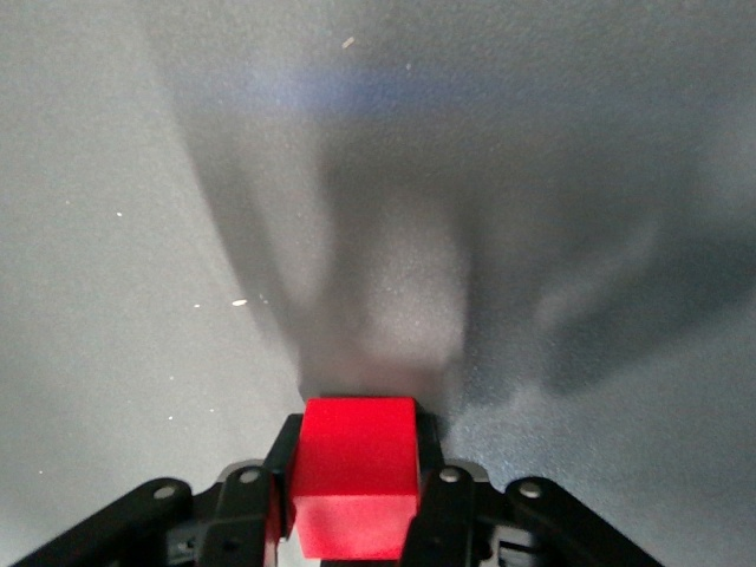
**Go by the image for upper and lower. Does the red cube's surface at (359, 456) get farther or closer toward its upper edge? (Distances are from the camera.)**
Farther.

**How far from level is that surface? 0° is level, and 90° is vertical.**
90 degrees.

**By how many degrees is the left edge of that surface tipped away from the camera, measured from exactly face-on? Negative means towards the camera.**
4

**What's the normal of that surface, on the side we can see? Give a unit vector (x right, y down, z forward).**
[-0.03, -0.82, -0.58]

